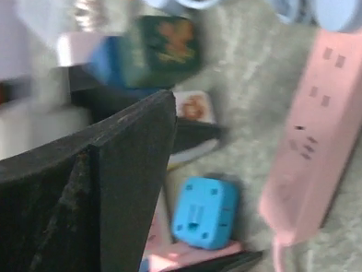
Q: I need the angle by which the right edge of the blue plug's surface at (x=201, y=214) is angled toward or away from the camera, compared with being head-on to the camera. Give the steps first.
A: Normal (right, down, forward): x=-0.79, y=-0.23, z=-0.56
Result: 50 degrees toward the camera.
